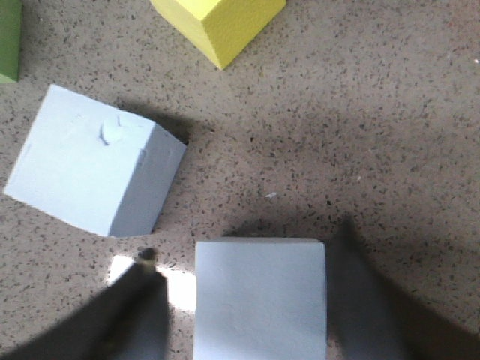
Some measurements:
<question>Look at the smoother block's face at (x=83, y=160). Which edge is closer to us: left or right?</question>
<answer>right</answer>
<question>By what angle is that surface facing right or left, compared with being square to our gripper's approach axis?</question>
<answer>left by 6 degrees</answer>
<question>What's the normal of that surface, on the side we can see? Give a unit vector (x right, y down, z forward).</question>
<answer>[-0.11, -0.11, -0.99]</answer>
